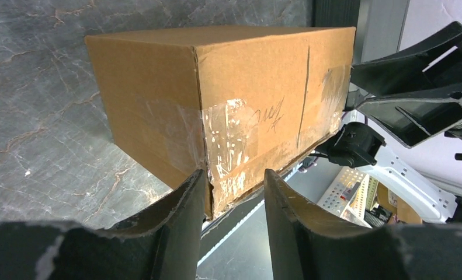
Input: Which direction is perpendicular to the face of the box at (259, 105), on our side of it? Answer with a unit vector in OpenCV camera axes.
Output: (0.70, 0.30, -0.65)
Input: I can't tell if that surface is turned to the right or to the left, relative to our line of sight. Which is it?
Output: right
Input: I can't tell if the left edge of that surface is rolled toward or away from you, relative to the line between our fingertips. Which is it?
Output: toward
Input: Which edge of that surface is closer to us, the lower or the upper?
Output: upper
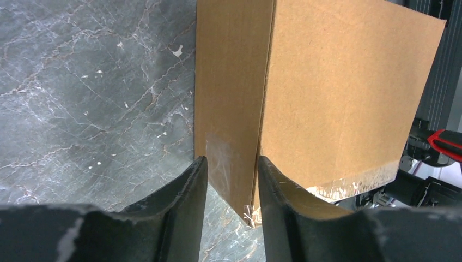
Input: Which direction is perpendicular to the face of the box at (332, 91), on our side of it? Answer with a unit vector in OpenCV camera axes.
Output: (0.48, 0.29, -0.83)
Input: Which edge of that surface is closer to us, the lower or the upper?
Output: upper
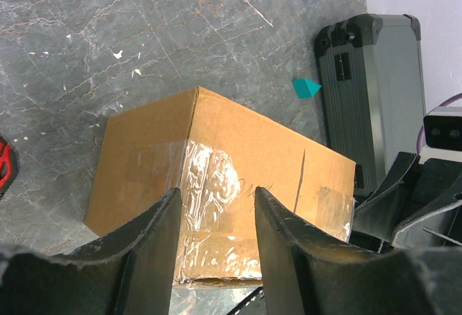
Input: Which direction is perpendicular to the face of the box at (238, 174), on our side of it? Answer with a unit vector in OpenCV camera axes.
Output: (0.61, -0.02, -0.80)
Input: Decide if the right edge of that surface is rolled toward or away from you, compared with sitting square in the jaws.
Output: away
